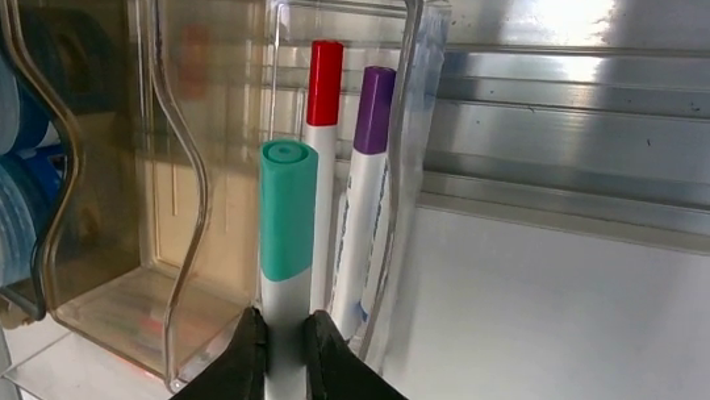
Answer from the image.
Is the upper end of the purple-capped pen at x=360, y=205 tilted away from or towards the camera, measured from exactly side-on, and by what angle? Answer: 25 deg towards
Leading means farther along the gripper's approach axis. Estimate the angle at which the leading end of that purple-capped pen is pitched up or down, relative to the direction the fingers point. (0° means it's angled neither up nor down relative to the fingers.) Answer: 70 deg up
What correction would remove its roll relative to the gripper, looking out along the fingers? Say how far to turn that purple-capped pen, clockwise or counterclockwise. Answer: turn it 5 deg counterclockwise
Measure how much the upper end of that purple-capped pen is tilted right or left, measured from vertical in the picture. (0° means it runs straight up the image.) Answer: 9 deg right
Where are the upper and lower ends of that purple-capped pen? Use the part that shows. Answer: x=381, y=67 and x=340, y=338
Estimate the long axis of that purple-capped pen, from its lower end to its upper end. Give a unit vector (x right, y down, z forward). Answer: (0.13, -0.91, -0.39)
